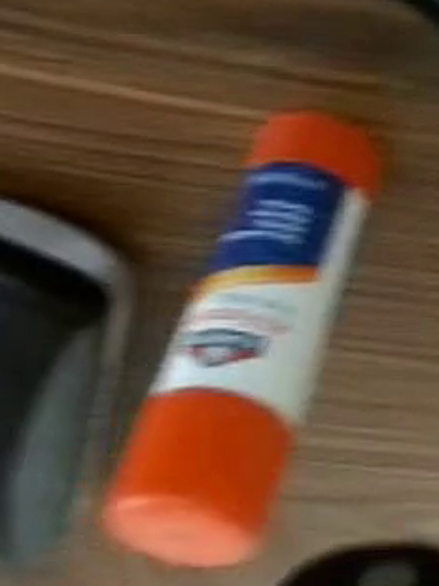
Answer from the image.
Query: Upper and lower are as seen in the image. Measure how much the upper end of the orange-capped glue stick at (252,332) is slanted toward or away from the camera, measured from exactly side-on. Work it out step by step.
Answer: Ends: upper (332,118); lower (166,561)
Axis, lower to upper (right, down, forward): x=0.29, y=-0.82, z=0.50
Result: 30 degrees away
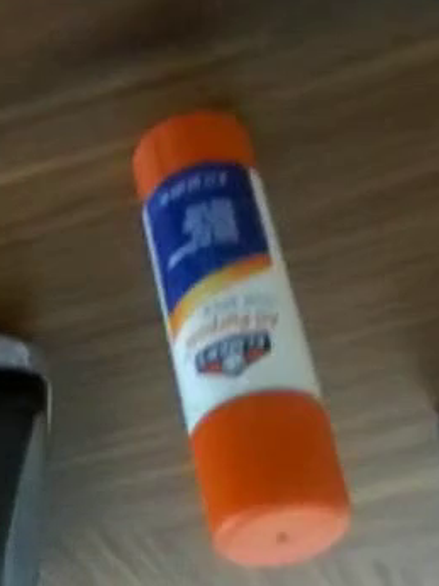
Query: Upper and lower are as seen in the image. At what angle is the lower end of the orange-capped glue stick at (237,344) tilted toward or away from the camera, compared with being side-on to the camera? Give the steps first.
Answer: Ends: lower (289,564); upper (183,114)
Axis, upper to lower (right, down, forward): x=0.20, y=0.79, z=-0.58
Result: 35 degrees toward
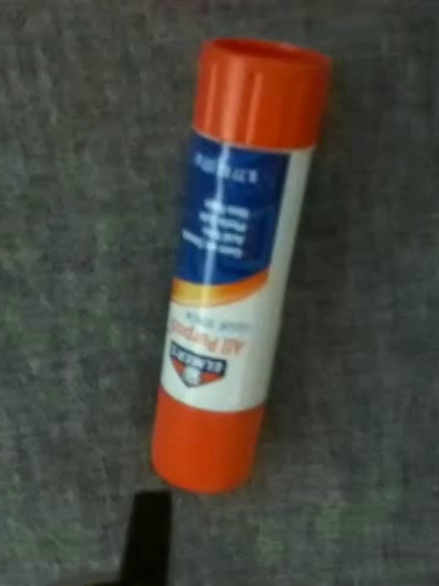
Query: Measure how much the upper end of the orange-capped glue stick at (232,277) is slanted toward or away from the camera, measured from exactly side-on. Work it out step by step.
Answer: Ends: upper (272,41); lower (196,491)
Axis, lower to upper (right, down, forward): x=0.15, y=-0.91, z=-0.38
Result: 23 degrees toward
